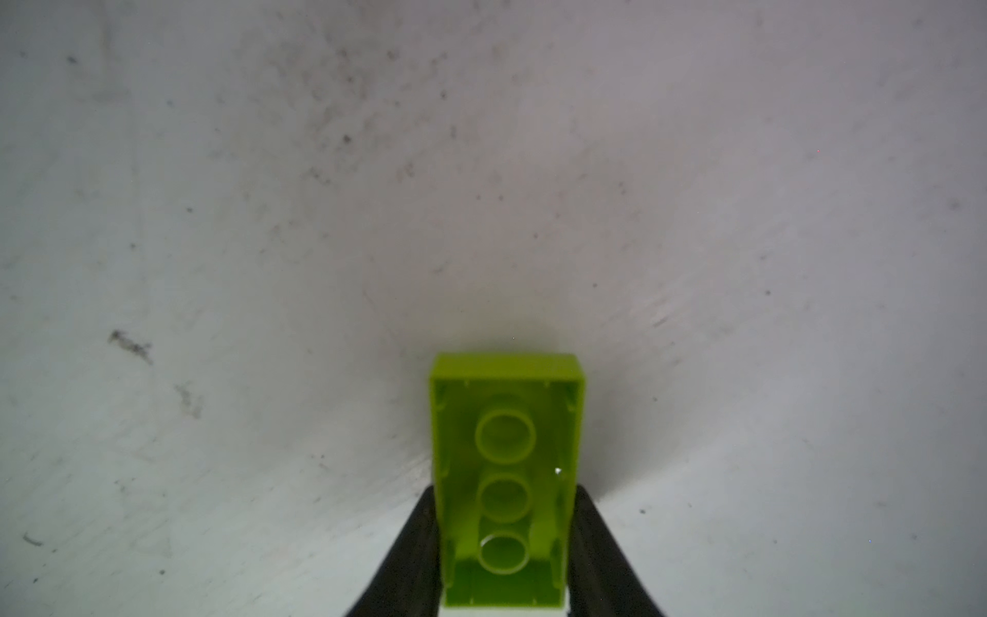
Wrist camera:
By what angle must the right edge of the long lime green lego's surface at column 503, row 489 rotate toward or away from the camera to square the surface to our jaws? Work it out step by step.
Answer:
Normal (right, down, forward): x=-0.01, y=0.26, z=-0.97
Line between the fingertips: x=1.00, y=0.01, z=-0.01
Result: 0°.
